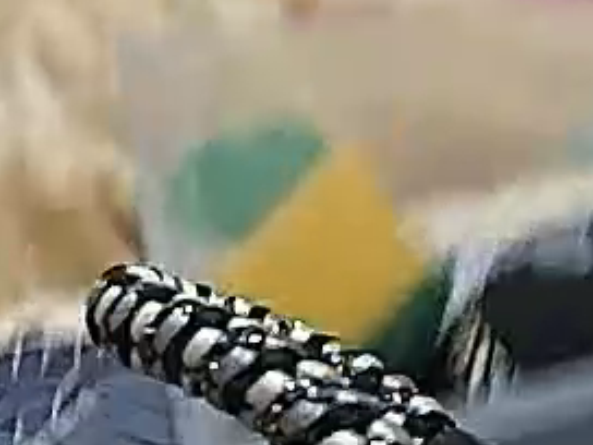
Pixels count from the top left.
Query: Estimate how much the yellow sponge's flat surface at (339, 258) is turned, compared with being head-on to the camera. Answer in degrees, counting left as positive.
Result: 2
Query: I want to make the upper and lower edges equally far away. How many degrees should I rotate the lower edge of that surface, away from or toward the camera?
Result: turn it away from the camera by 18°
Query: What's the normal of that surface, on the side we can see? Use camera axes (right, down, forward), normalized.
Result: [-0.06, -0.33, -0.94]
